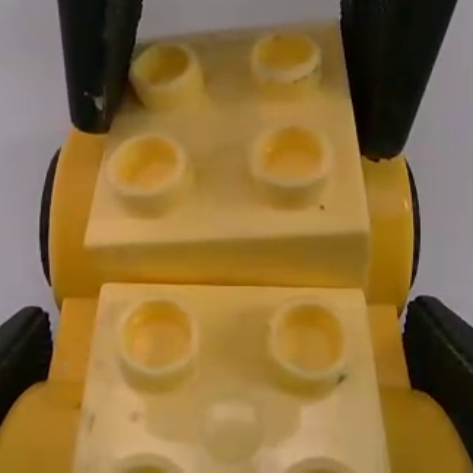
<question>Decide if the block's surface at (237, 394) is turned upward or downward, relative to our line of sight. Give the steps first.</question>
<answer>Normal (right, down, forward): x=-0.01, y=-0.47, z=-0.88
Result: Upward</answer>
